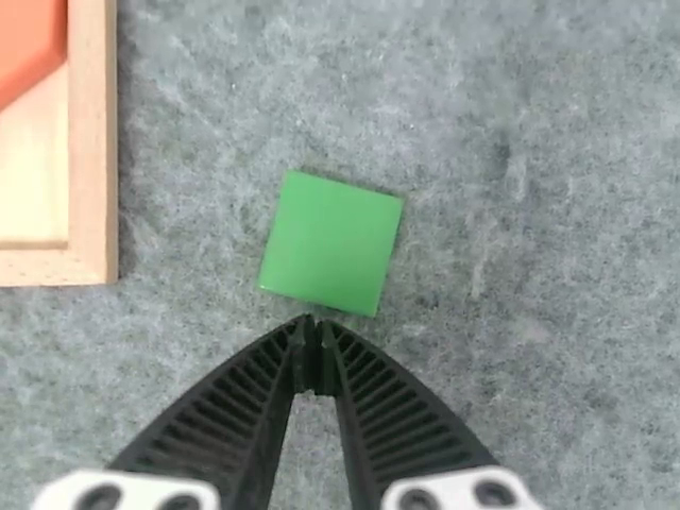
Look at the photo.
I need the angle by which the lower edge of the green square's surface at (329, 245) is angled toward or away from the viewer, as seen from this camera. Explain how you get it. Normal (right, down, forward): (0.12, -0.03, -0.99)
Result: toward the viewer by 3°
